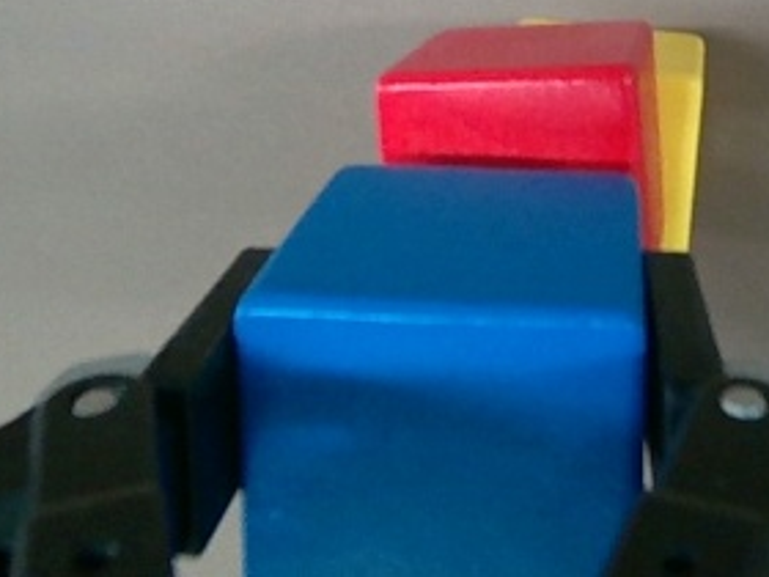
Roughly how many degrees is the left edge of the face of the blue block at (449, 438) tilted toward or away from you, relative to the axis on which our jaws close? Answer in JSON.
{"direction": "away", "degrees": 3}
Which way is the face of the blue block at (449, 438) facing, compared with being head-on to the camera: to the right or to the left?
Left.
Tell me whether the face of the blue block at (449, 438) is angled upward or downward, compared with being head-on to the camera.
Down.
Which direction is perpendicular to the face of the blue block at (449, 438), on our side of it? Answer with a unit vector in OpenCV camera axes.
x=-0.18, y=0.41, z=-0.89
